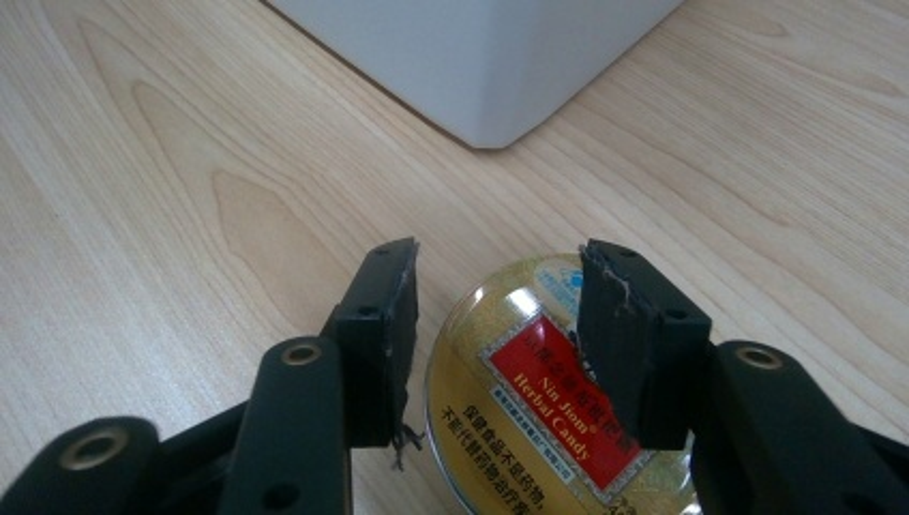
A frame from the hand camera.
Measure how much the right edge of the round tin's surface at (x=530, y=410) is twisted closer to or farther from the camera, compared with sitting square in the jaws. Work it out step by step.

Normal (right, down, forward): (0.03, -0.48, -0.88)
Line between the fingertips: (1.00, 0.01, 0.01)
Result: 1 degree farther

